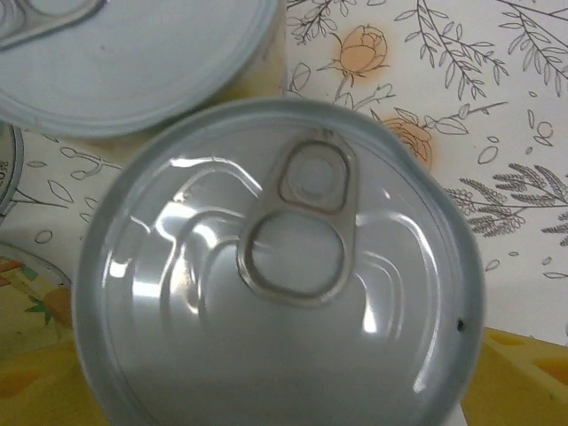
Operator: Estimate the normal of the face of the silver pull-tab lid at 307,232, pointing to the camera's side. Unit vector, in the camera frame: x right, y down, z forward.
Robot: x=0.02, y=-0.15, z=-0.99
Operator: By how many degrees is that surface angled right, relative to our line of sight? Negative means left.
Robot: 5
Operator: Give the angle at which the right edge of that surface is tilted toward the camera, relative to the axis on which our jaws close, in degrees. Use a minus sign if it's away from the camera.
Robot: -1
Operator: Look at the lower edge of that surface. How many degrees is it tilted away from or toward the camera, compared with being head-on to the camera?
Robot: 5 degrees toward
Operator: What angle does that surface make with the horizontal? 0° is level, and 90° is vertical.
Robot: 7 degrees
